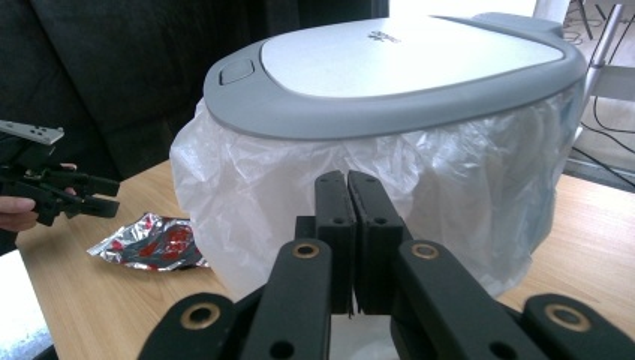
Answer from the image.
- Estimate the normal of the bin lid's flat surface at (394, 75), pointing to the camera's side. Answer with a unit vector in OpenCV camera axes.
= (-0.10, -0.80, -0.59)
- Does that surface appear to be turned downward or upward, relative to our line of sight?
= Upward.
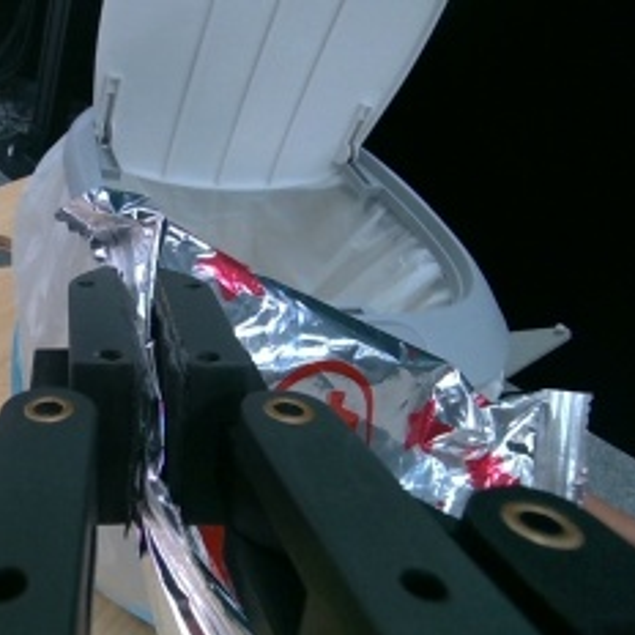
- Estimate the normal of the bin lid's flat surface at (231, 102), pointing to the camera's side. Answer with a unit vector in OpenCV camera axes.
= (0.48, 0.66, -0.58)
